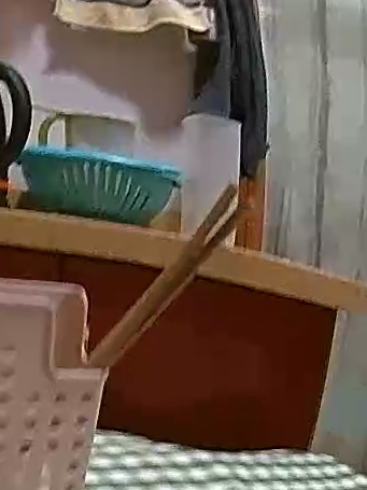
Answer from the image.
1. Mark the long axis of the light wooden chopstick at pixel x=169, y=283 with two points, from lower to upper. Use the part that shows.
x=92, y=370 and x=242, y=194
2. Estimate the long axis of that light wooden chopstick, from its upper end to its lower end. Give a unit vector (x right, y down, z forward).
(-0.67, 0.74, 0.02)
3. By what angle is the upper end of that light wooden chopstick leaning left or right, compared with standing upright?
34 degrees right
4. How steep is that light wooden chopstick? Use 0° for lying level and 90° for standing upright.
56 degrees
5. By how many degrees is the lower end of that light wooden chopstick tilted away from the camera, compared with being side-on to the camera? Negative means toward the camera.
5
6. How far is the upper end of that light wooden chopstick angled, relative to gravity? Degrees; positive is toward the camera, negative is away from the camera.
2
